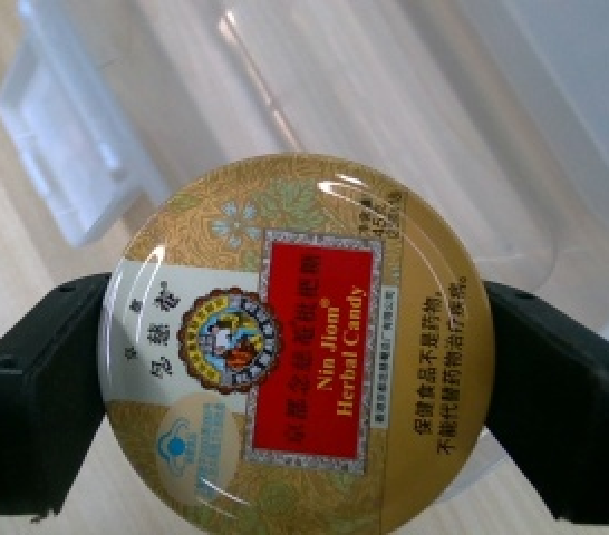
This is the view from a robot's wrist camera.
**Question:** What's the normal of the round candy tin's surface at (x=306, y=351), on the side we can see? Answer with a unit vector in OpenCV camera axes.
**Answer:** [0.08, -0.02, -1.00]

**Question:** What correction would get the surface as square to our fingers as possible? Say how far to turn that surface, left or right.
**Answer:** turn it right by 4°

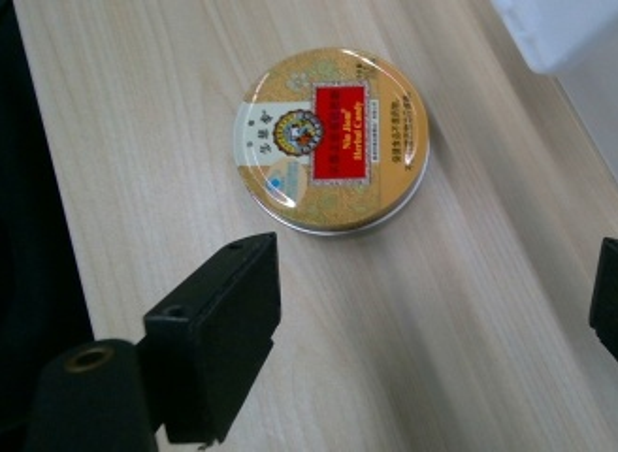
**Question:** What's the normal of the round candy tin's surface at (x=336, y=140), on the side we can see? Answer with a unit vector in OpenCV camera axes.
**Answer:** [-0.18, -0.26, -0.95]

